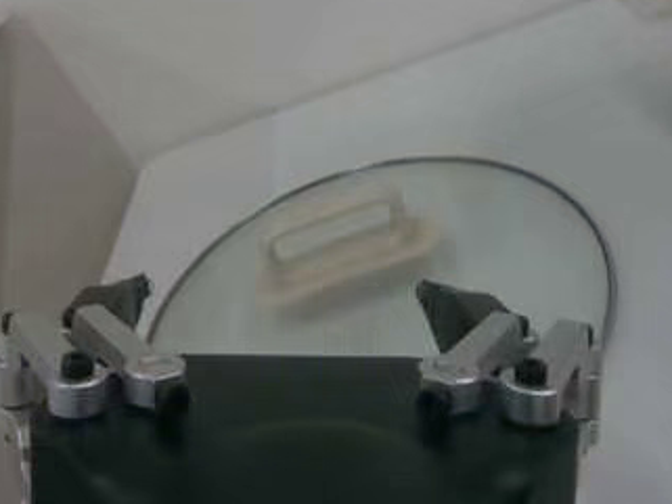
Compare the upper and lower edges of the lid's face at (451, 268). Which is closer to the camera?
the lower edge
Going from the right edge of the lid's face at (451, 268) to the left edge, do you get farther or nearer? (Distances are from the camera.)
farther
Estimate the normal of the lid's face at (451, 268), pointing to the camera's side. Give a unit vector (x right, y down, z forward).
x=-0.29, y=-0.75, z=-0.59
